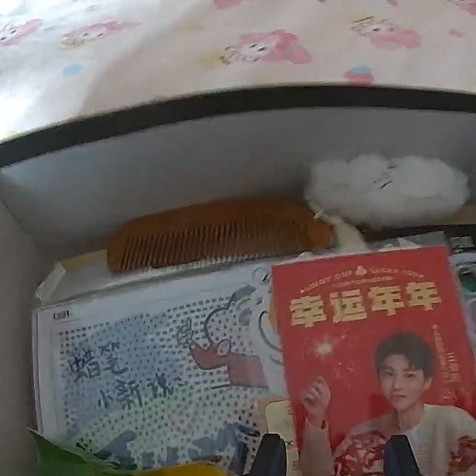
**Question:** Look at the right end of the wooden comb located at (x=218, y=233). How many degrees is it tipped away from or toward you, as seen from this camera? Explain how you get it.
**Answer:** Ends: right (x=332, y=222); left (x=105, y=251)
Axis, left to right (right, down, forward): x=0.99, y=-0.11, z=-0.01
Result: Toward by 3°

